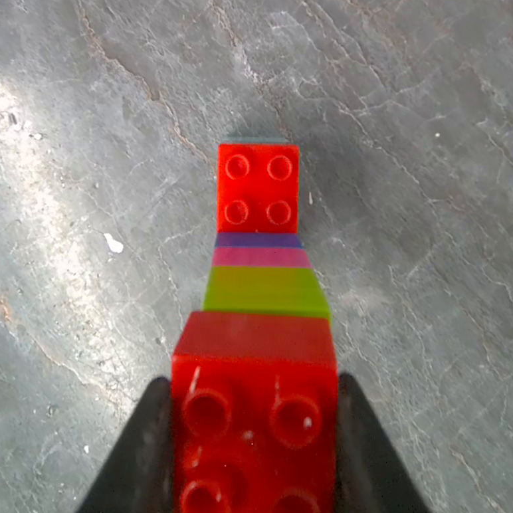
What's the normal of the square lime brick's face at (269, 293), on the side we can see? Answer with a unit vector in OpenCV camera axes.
x=0.01, y=-0.96, z=-0.29
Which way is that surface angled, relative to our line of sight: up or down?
up
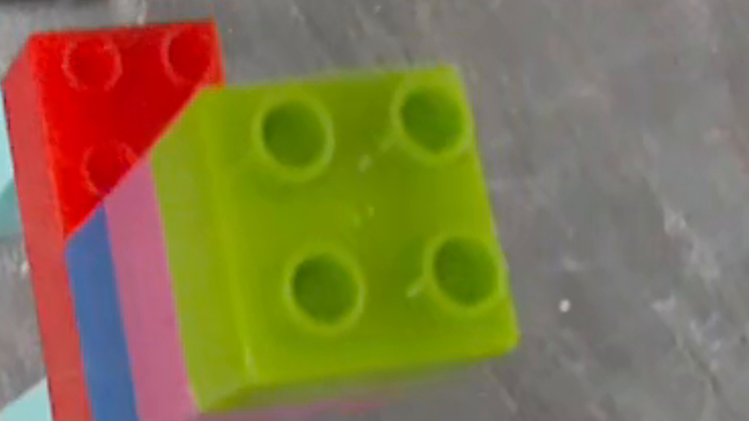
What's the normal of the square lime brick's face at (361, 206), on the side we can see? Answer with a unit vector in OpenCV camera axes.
x=0.40, y=-0.24, z=-0.89
